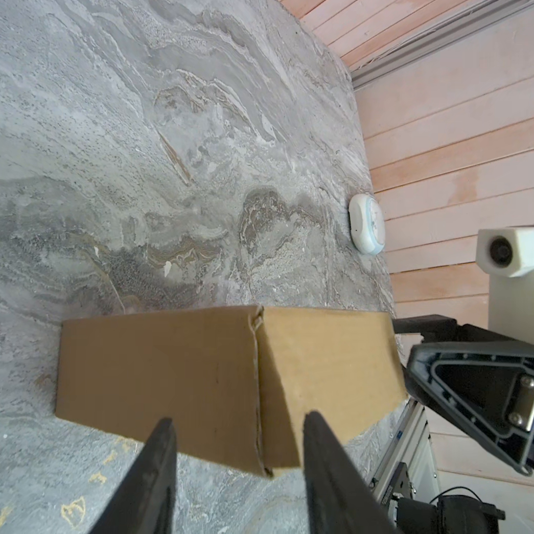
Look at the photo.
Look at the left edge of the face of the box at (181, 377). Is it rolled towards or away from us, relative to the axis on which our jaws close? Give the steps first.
Normal (right, down, forward): [-0.59, -0.10, -0.80]
Line between the fingertips: [1.00, -0.01, 0.09]
Result: away
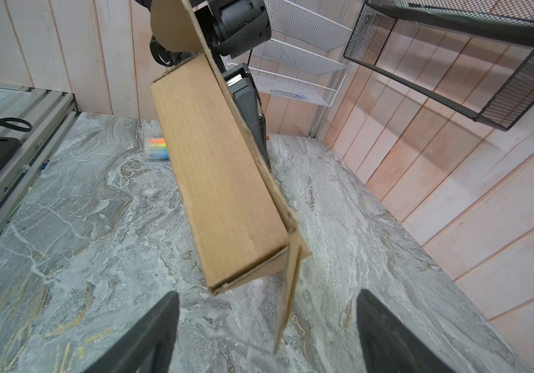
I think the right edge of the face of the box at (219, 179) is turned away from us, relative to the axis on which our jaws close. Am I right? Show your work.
Normal (right, down, forward): [-0.19, -0.30, -0.93]
Line between the fingertips: [1.00, 0.00, 0.01]
Result: no
